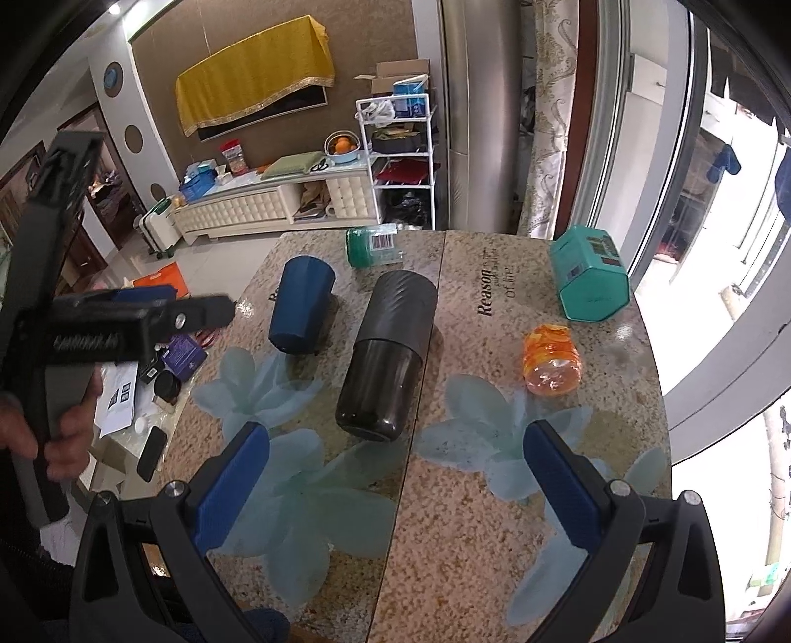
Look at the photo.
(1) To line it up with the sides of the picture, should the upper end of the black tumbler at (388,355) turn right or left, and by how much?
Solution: Turn it left by 17°
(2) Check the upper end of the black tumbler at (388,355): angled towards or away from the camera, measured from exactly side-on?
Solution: Away
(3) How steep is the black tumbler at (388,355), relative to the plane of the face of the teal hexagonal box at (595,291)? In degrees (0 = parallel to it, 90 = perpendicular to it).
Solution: 79°
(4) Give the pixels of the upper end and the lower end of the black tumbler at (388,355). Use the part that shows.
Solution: (414,272) and (363,437)
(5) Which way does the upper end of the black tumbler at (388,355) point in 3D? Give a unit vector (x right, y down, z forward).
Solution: x=0.27, y=-0.85, z=0.45
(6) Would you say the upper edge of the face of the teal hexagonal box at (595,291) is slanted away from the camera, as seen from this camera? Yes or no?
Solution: No
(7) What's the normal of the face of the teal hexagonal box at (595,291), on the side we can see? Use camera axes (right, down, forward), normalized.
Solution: x=-0.18, y=0.78, z=-0.60
